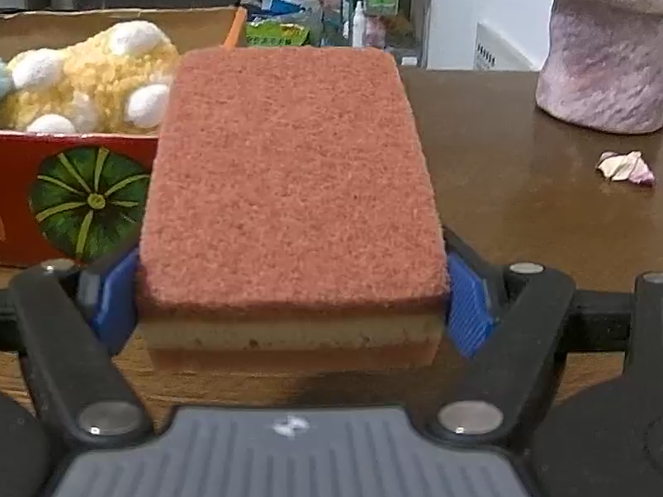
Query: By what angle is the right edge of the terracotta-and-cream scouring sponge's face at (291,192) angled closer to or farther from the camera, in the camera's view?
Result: 1 degree farther from the camera
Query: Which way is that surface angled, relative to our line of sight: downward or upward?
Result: upward
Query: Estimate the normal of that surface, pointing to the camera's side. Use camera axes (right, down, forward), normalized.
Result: [0.06, -0.61, -0.79]
